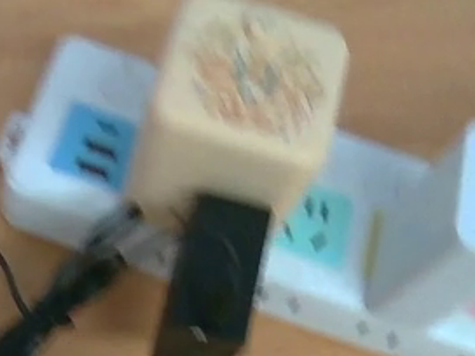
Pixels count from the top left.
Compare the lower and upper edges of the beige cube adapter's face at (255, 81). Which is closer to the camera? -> lower
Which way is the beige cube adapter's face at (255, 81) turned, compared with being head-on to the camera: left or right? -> right
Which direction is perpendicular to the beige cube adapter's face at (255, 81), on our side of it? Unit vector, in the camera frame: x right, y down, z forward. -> [0.31, -0.54, -0.79]
